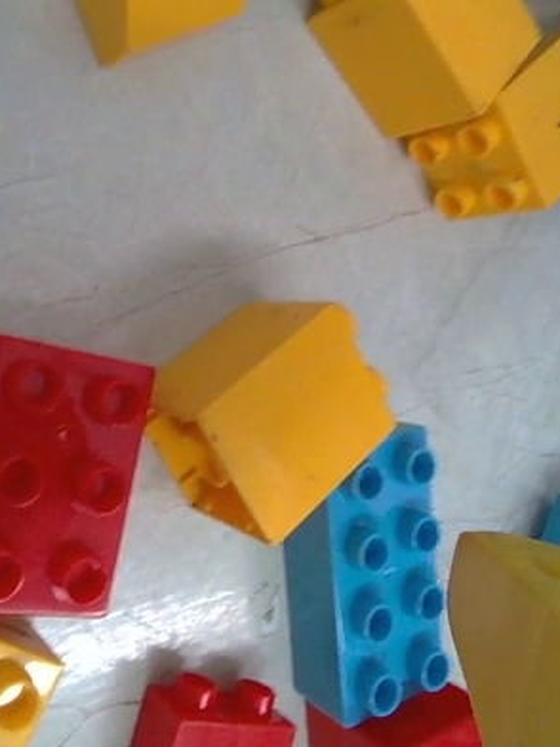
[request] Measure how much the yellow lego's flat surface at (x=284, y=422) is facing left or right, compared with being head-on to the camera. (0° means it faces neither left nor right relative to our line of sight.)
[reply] 37 deg right
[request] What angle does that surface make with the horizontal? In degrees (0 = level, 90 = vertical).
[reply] 1 deg
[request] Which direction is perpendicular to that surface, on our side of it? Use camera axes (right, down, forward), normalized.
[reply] (0.59, 0.07, -0.81)
